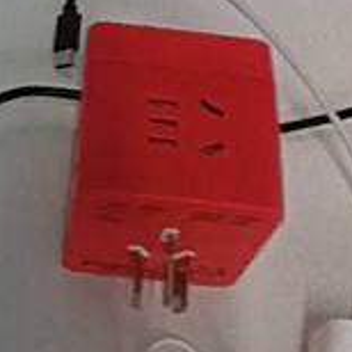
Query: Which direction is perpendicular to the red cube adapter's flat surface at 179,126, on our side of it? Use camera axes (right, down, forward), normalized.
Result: [0.19, -0.45, -0.87]
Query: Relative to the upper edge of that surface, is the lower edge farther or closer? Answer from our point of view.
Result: closer
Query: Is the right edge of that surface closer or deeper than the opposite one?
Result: deeper
